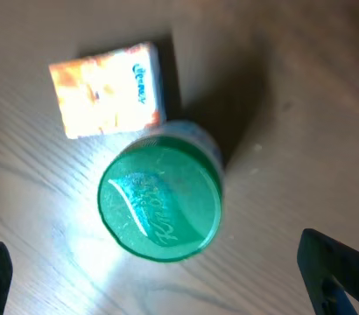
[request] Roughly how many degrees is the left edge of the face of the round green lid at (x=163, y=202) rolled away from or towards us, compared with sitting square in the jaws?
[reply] Away from us by 11 deg.
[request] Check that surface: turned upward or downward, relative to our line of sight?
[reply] Downward.
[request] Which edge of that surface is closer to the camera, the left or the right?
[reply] The right edge.
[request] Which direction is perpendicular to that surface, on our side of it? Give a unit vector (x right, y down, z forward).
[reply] [-0.10, 0.25, -0.96]
